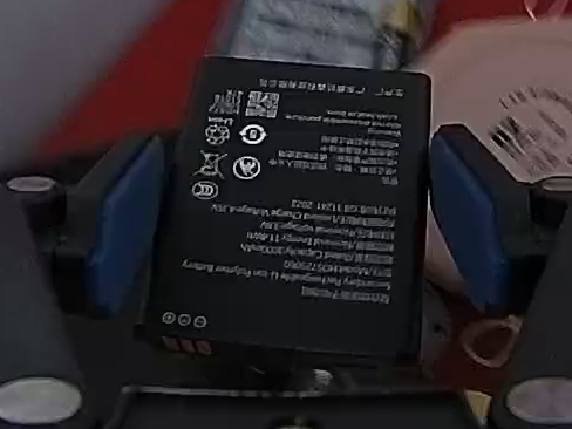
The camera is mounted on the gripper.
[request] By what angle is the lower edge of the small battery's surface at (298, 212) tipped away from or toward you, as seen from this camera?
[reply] toward by 23°
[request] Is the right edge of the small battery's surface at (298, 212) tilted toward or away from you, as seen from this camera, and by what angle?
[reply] toward by 6°
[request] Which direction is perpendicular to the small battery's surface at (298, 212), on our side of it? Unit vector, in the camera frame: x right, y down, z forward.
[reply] x=-0.11, y=-0.39, z=-0.91
